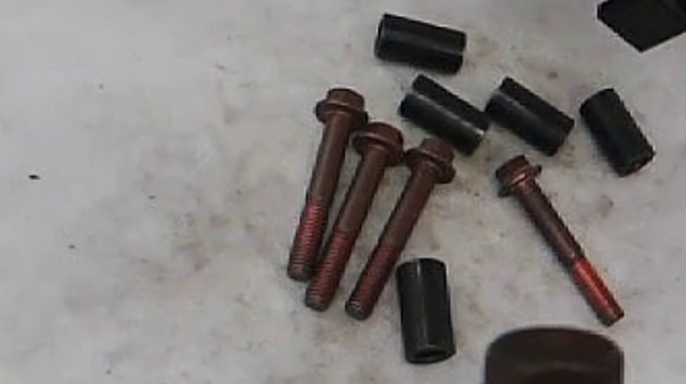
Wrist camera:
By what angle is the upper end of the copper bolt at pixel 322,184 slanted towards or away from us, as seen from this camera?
away by 25°
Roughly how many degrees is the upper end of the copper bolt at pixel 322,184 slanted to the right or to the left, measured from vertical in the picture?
right by 15°
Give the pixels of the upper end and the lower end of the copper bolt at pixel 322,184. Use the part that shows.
348,89 and 296,280
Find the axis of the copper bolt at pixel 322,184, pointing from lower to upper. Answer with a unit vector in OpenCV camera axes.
(0.22, -0.88, 0.42)
